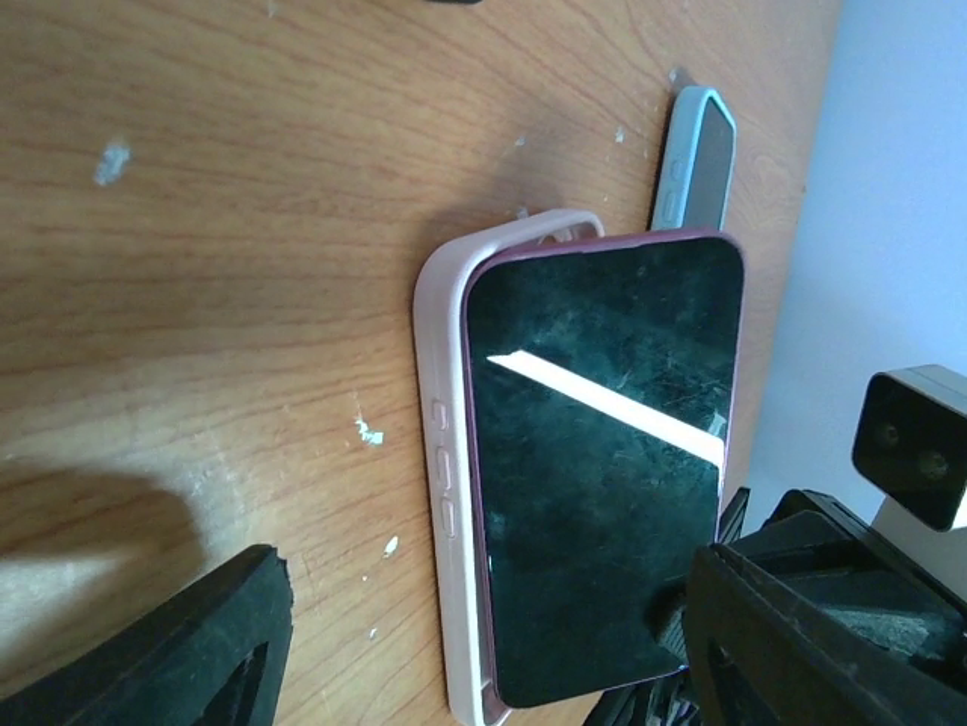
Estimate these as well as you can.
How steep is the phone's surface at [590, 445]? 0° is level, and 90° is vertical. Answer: 41 degrees
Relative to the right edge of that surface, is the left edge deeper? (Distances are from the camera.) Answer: Nope
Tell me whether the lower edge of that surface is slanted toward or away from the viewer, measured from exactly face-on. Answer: Away from the viewer
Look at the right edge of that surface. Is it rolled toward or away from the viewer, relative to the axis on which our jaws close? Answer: Away from the viewer
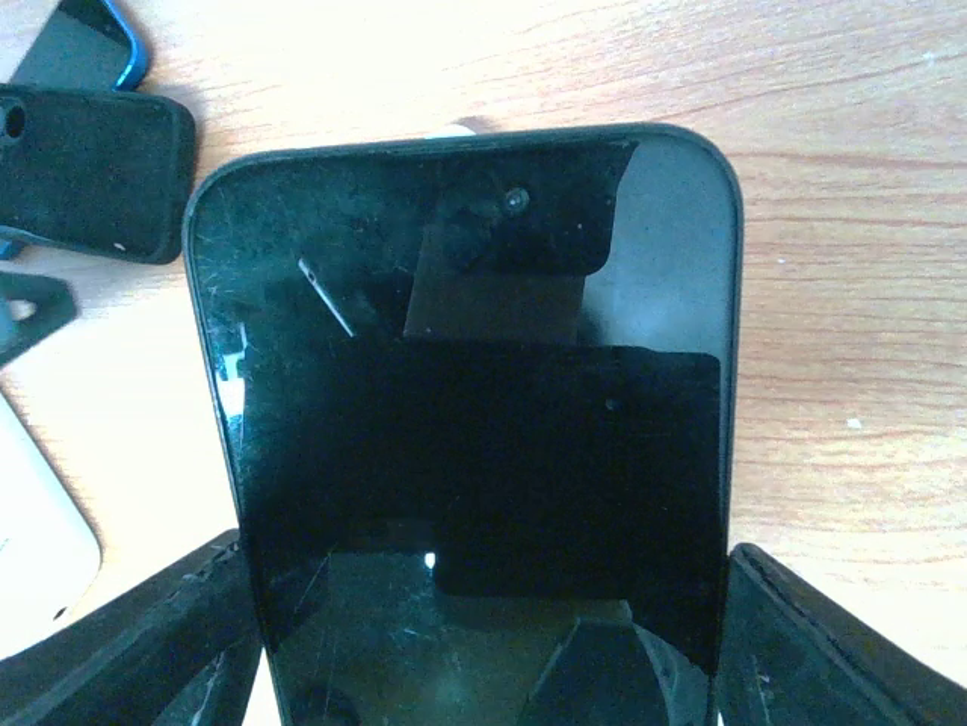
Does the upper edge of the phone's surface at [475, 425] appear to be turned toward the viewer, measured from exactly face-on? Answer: Yep
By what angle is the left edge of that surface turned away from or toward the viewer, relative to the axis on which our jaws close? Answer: 3 degrees away from the viewer
